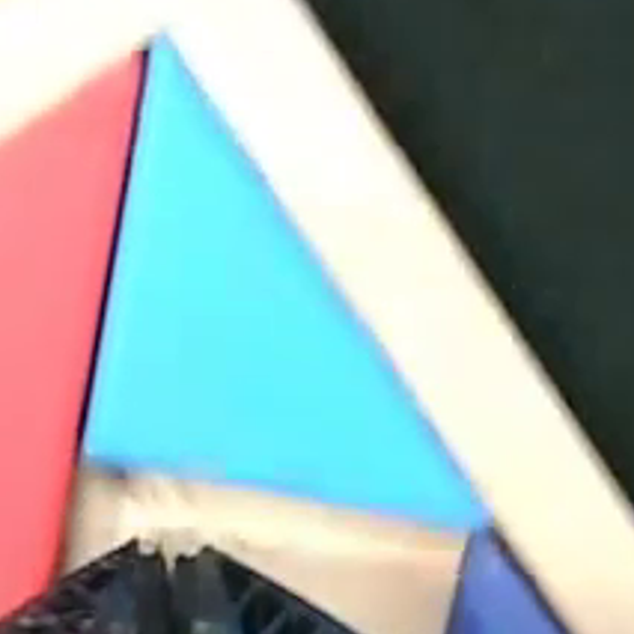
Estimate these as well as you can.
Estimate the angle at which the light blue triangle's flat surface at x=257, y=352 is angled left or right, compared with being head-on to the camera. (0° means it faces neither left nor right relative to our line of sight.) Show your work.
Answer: Normal (right, down, forward): [0.10, 0.20, -0.98]
Result: Right by 3°
